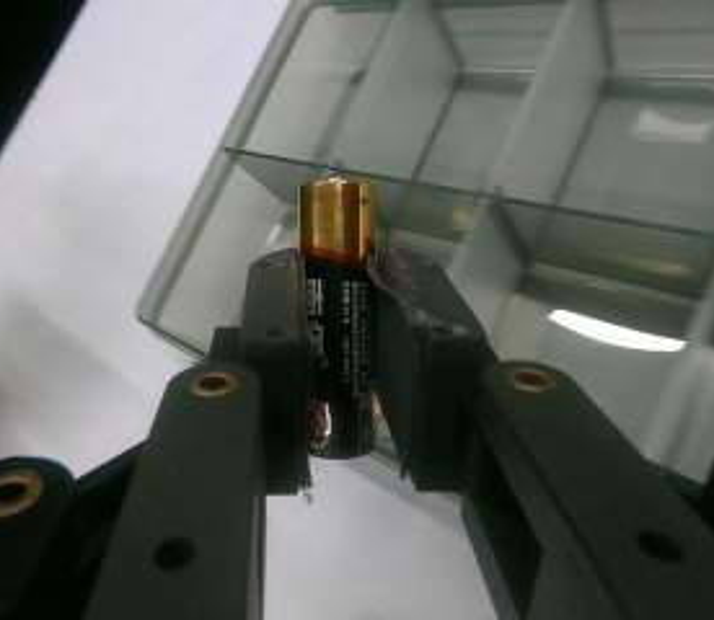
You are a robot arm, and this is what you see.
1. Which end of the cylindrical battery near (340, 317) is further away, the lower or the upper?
lower
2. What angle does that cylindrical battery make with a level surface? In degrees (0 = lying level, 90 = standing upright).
27°
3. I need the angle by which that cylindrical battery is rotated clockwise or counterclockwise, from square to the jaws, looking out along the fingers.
4° counterclockwise
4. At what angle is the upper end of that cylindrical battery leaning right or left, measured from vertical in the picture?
3° left
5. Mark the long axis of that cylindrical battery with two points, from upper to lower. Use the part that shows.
(332, 179) and (347, 456)
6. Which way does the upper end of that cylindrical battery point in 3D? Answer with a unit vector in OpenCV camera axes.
[-0.05, -0.99, -0.14]
